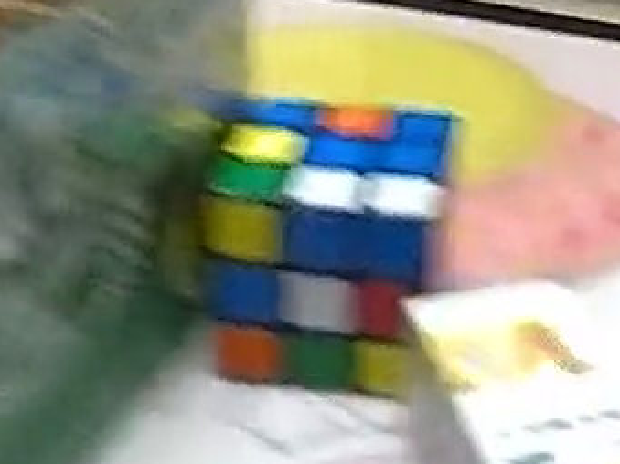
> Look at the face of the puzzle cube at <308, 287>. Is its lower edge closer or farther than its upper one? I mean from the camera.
farther
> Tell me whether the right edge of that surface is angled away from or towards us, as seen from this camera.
towards us
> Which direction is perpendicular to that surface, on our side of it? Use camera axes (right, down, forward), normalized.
x=-0.20, y=0.52, z=-0.83
